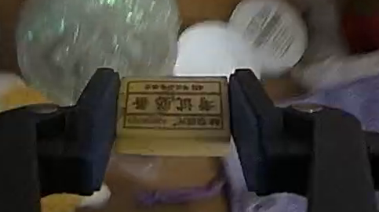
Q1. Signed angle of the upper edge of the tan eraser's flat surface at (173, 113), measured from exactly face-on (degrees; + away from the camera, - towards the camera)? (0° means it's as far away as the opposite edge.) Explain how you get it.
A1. Normal (right, down, forward): [0.02, -0.59, -0.81]
Result: 35

